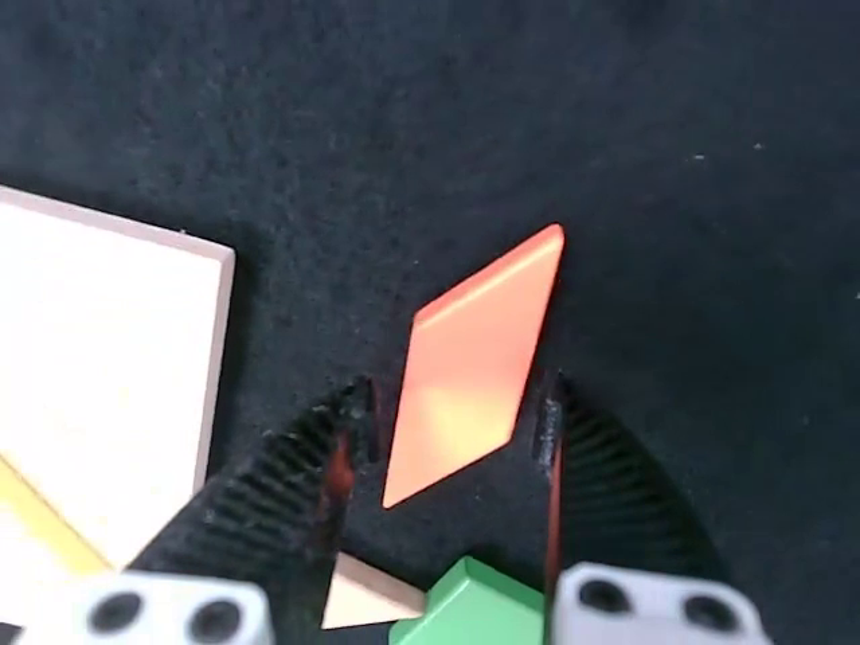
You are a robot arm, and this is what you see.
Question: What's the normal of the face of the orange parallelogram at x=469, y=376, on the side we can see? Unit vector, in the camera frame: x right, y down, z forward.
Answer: (-0.02, 0.44, -0.90)

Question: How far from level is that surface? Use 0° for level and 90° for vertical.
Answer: 2°

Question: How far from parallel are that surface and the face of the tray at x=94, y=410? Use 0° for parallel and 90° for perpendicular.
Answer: 1°

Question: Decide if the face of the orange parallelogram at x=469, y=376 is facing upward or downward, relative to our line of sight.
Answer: downward

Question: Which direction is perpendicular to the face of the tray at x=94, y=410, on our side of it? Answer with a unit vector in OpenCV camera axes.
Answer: (-0.03, 0.43, -0.90)

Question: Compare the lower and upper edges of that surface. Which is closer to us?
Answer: the upper edge

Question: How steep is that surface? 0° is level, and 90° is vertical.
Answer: 2°

